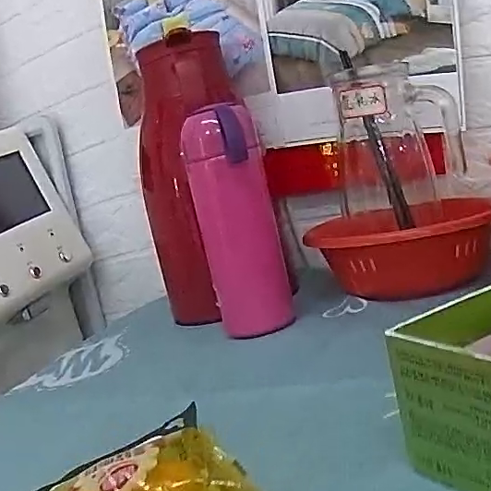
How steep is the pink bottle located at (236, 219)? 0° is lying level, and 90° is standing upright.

88°

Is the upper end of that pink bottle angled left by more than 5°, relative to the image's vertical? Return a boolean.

True

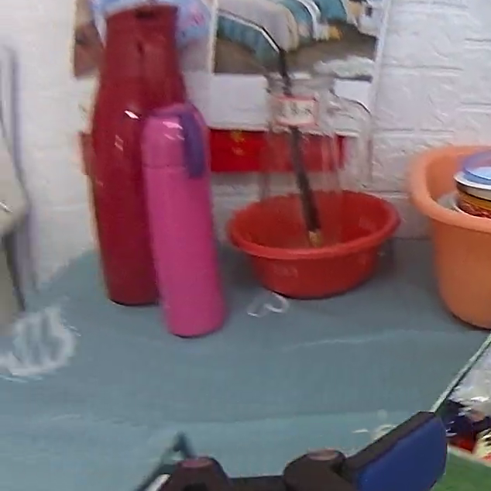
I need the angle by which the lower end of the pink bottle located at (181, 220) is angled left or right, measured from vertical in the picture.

Right by 8°

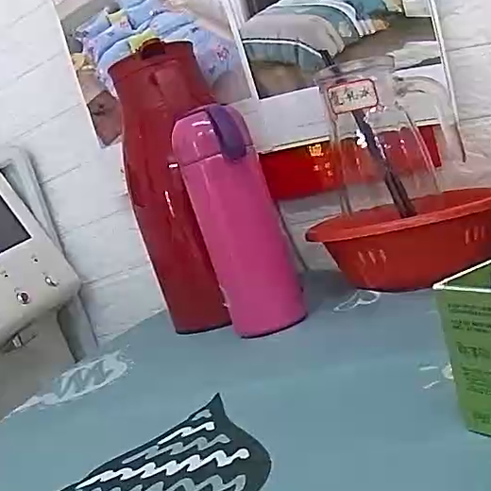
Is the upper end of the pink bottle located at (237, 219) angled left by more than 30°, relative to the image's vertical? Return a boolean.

False

